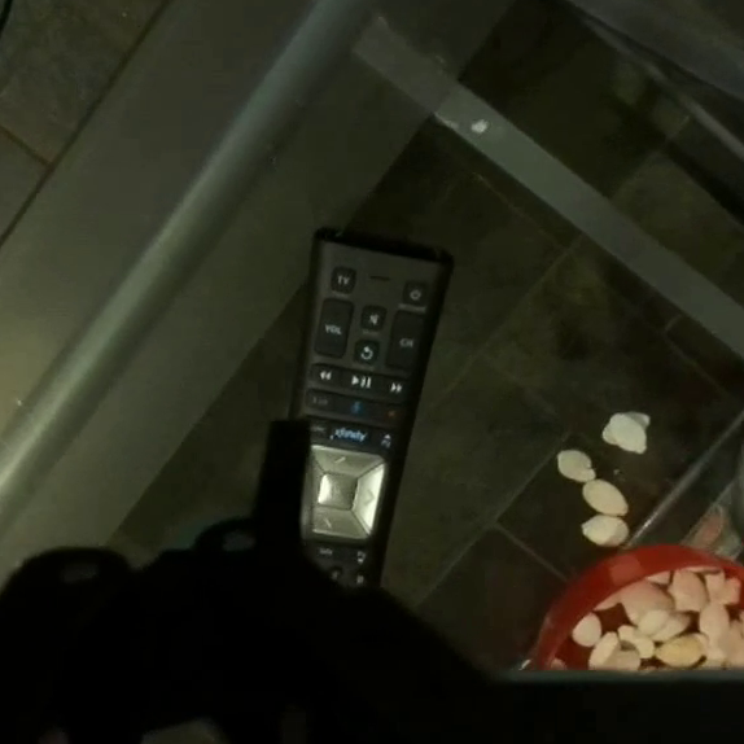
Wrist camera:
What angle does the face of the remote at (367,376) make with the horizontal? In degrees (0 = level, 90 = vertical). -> 2°
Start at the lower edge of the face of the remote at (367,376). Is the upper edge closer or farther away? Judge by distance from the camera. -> closer
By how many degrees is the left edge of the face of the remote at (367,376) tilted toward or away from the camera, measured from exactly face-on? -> 2° toward
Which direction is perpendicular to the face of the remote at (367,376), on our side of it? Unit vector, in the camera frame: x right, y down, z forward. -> x=0.04, y=0.24, z=-0.97
